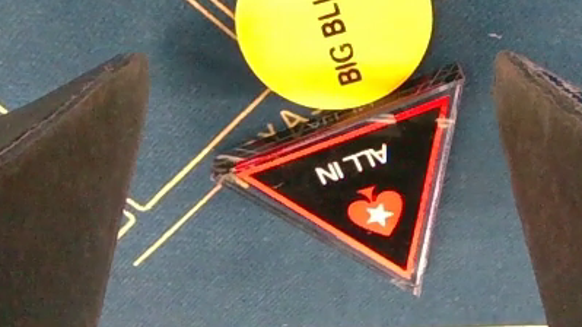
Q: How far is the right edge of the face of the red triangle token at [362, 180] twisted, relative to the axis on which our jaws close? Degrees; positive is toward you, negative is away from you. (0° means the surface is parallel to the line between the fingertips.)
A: 1
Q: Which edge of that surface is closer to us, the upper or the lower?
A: Upper.
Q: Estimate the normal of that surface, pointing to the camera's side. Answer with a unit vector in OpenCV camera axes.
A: [-0.05, 0.55, -0.83]
